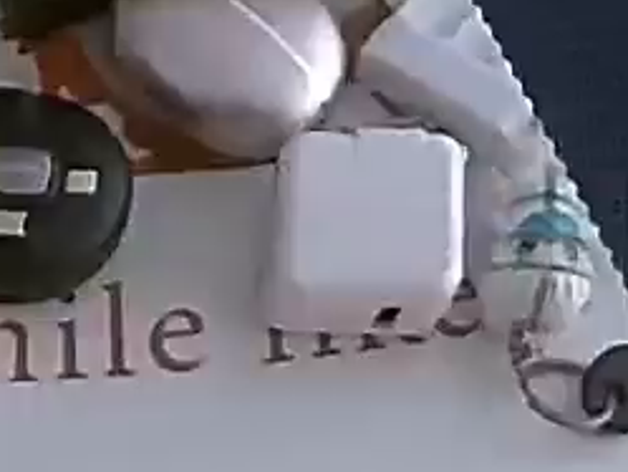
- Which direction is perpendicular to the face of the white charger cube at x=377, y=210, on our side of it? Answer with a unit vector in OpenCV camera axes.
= (0.11, -0.42, -0.90)
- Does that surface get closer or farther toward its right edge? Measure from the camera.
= farther
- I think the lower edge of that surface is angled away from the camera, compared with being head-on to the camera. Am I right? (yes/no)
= no
